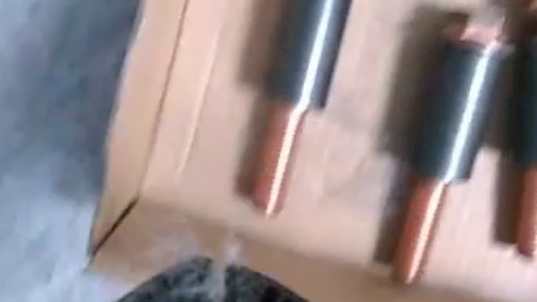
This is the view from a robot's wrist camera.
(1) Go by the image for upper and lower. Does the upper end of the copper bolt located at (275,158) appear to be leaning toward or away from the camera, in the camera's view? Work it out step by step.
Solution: Ends: upper (289,103); lower (262,214)
Axis, lower to upper (right, down, forward): x=0.22, y=-0.95, z=-0.22
Result: toward the camera
